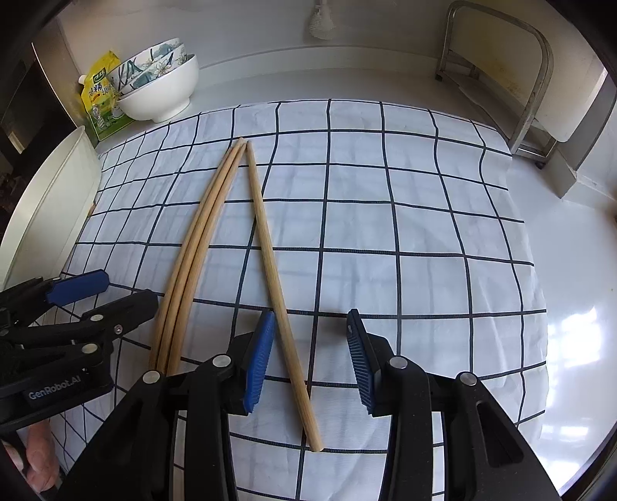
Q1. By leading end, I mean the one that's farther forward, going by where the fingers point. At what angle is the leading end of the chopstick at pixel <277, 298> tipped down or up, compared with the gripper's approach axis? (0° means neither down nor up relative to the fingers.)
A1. Up by 50°.

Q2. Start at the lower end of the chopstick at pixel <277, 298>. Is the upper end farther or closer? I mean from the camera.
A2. Farther.

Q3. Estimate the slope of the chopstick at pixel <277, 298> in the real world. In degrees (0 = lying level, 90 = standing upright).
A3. 0°.

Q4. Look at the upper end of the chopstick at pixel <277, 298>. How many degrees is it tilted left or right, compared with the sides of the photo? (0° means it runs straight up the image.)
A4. Left by 13°.

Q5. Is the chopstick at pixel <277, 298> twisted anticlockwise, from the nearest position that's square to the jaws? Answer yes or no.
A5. Yes.

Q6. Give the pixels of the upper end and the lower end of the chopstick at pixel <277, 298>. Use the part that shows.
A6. <248, 141> and <318, 451>

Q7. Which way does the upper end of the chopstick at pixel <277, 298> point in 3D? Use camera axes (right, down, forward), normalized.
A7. x=-0.25, y=-0.85, z=0.46

